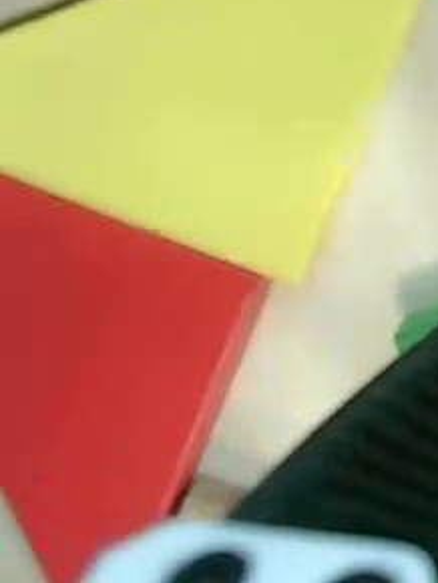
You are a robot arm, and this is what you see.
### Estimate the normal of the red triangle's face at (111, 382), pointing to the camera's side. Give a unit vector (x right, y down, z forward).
(-0.36, 0.28, -0.89)

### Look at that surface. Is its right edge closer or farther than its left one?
closer

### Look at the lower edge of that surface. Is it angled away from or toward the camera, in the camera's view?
away

